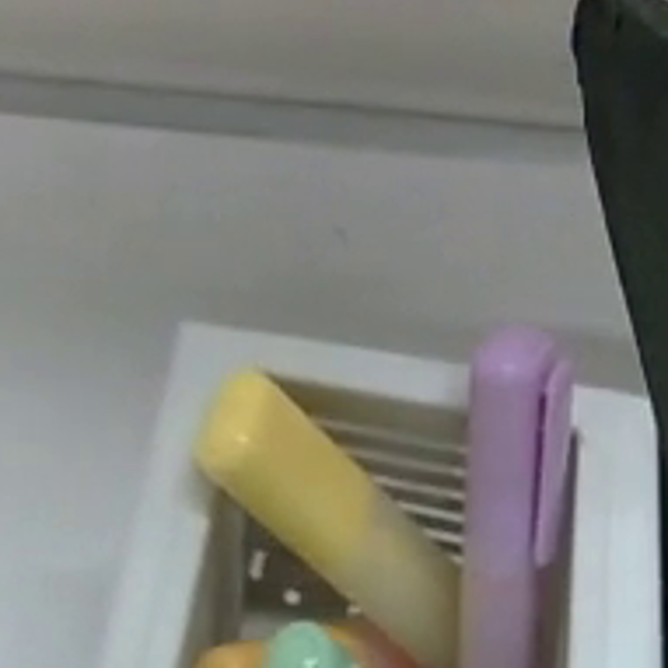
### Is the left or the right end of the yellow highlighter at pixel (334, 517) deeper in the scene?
Right

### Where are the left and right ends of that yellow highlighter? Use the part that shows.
(211, 399) and (468, 645)

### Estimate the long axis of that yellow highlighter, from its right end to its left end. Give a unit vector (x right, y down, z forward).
(-0.66, -0.62, -0.44)

